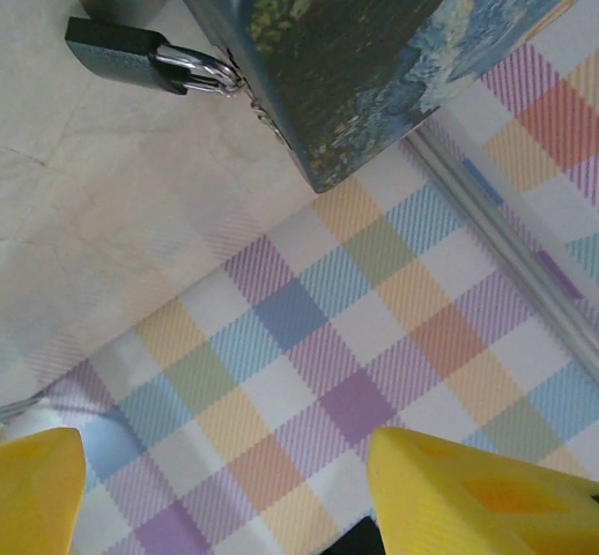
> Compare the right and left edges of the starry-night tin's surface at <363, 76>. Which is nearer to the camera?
Left
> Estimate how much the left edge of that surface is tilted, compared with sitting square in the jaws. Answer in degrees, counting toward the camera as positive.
34
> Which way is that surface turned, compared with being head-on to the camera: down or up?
Down
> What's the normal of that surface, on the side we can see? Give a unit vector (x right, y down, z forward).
[0.58, 0.81, -0.04]
